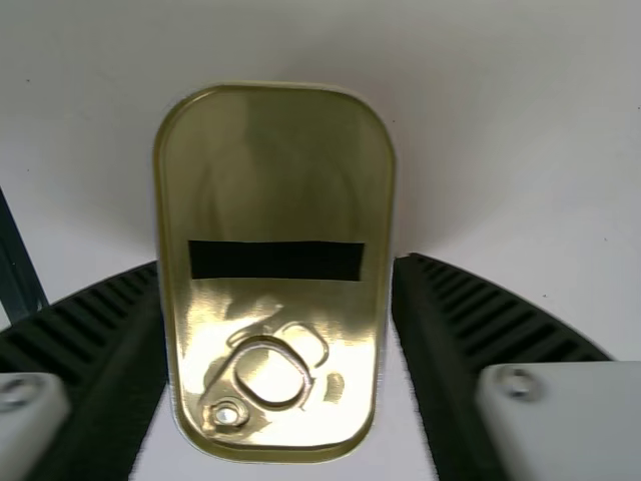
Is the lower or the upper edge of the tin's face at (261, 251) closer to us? the upper edge
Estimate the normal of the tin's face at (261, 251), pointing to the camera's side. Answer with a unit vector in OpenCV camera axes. [-0.01, 0.28, -0.96]
